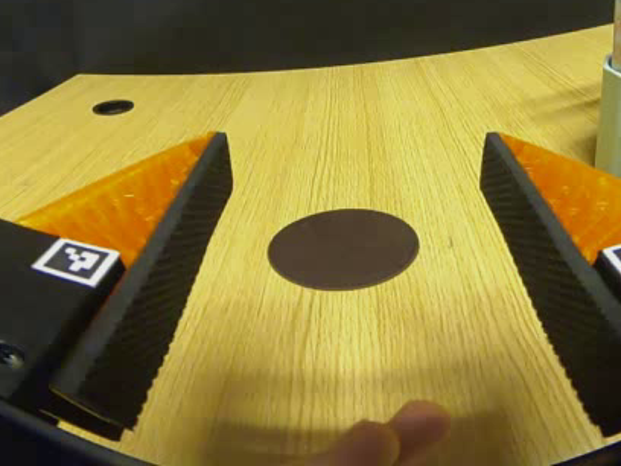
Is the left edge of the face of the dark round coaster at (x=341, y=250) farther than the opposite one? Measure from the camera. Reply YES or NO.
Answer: YES
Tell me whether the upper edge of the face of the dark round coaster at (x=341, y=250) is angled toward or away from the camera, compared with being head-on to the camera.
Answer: Away.
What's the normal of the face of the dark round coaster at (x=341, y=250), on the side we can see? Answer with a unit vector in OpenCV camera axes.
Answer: x=-0.14, y=-0.71, z=-0.69
